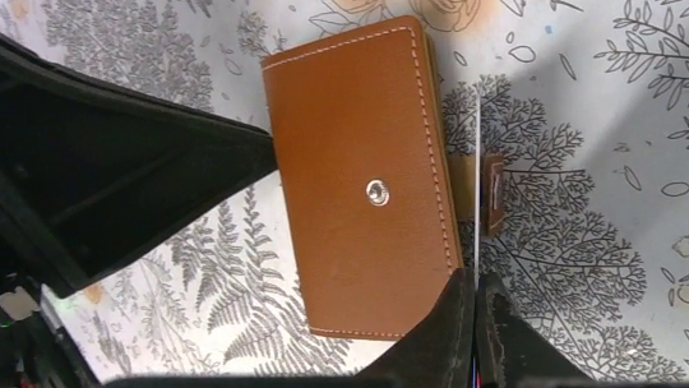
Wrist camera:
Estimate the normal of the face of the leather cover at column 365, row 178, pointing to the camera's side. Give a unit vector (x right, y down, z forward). [-0.66, 0.16, -0.74]
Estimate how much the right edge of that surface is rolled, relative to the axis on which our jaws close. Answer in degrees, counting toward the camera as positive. 27
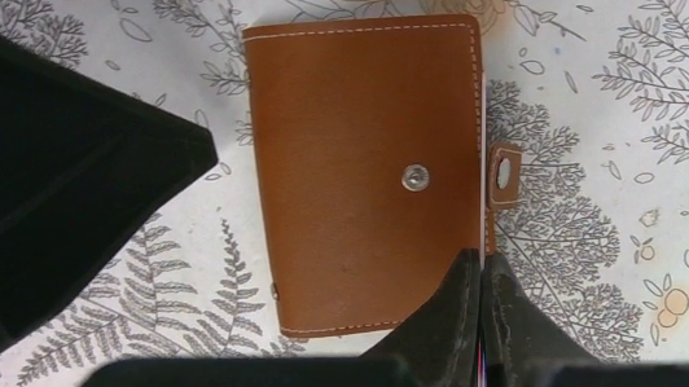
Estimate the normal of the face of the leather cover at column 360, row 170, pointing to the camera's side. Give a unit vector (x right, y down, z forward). [-0.13, 0.15, -0.98]
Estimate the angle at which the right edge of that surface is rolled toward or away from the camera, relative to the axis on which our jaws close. 7° away
